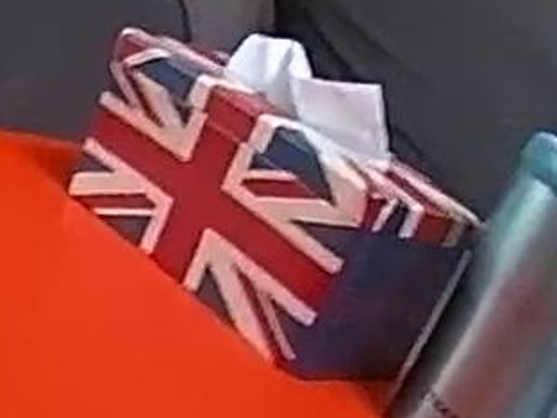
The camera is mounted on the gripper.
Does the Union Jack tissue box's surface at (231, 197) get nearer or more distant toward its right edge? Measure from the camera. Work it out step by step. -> Normal (right, down, forward): (-0.58, -0.06, -0.81)
Result: Nearer
